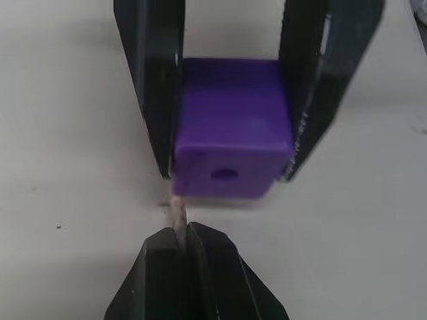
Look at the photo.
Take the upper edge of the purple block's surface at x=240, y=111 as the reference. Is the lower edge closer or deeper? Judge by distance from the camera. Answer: closer
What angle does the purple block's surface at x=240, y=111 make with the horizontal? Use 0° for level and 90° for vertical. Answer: 2 degrees
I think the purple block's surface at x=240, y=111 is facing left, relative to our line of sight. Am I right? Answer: no
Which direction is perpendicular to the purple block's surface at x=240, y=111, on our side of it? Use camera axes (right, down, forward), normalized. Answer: x=0.12, y=-0.47, z=-0.88
